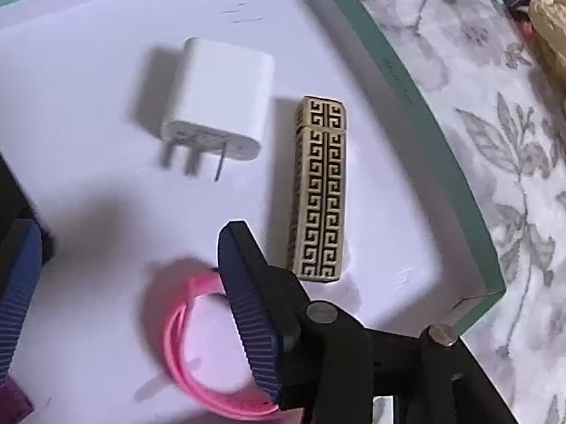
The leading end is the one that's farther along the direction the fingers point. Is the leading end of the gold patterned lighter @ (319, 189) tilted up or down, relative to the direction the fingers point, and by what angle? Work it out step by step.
Ends: upper (323, 95); lower (310, 281)
Axis, lower to upper (right, down, forward): (0.10, -0.96, 0.26)
Fingers: (-0.34, -0.46, 0.82)
Result: 51 degrees up

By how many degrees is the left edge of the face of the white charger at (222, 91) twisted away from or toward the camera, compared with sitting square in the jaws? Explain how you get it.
Normal (right, down, forward): (0.30, -0.21, -0.93)
Line between the fingertips: (0.93, -0.04, 0.36)
Result: 3 degrees away

